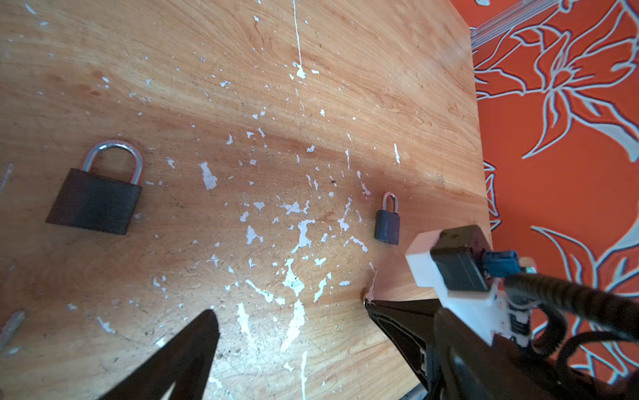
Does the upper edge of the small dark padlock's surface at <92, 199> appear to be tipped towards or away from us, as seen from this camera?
Away.
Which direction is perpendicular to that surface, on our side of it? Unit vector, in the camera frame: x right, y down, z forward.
x=0.57, y=-0.15, z=-0.81
